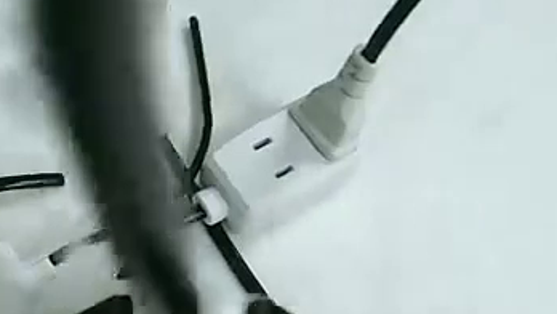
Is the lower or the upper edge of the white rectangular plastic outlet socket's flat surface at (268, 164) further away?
upper

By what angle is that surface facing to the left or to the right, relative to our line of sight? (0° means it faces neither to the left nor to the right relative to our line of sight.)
12 deg right

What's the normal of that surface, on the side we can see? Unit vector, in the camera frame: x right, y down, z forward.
x=0.20, y=-0.44, z=-0.88

